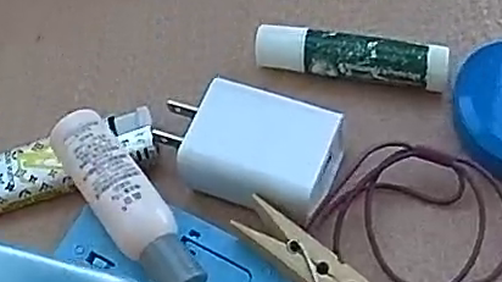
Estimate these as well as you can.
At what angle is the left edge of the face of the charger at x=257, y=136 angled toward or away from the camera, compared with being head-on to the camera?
9 deg away.
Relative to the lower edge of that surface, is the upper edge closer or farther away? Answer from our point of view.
Farther away.
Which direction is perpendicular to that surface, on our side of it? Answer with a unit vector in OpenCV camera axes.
[-0.13, -0.52, -0.84]
